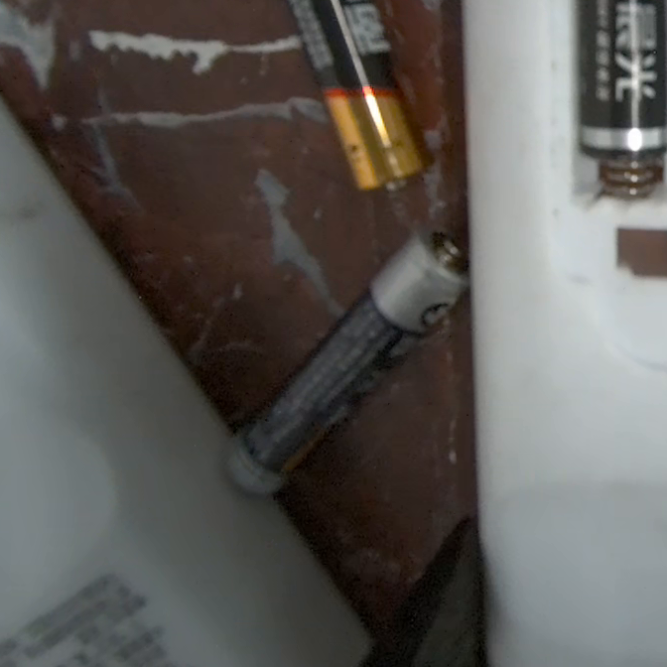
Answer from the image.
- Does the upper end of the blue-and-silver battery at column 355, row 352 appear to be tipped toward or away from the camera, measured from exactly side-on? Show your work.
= Ends: upper column 454, row 241; lower column 237, row 485
Axis, lower to upper (right, down, forward): (0.52, -0.61, -0.59)
Result: toward the camera
